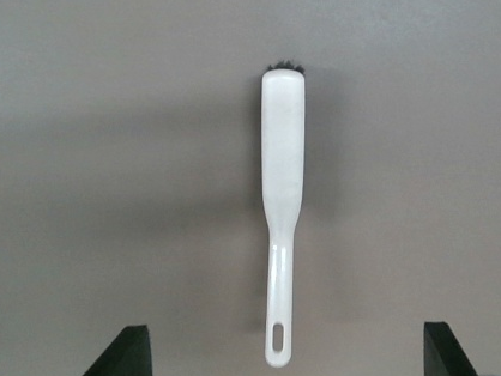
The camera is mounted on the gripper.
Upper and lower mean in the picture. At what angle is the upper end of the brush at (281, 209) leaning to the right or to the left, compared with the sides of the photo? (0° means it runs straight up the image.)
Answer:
To the right by 1°
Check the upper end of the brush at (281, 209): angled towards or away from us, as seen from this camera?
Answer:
Towards us
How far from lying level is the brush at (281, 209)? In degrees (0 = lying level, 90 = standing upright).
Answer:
0°
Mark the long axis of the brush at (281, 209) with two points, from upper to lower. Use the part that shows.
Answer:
(284, 61) and (278, 367)
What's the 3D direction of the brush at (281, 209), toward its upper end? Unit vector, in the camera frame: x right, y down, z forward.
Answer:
[0.00, -0.96, -0.29]
